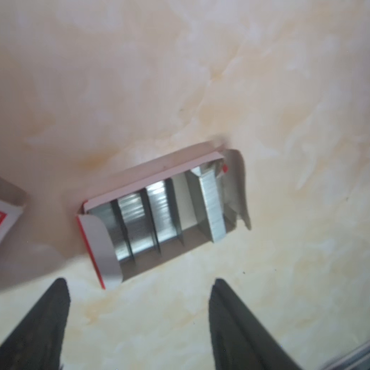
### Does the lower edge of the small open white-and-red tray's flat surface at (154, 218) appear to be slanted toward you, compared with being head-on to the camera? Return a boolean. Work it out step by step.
Normal (right, down, forward): (0.47, 0.37, -0.80)
Result: False

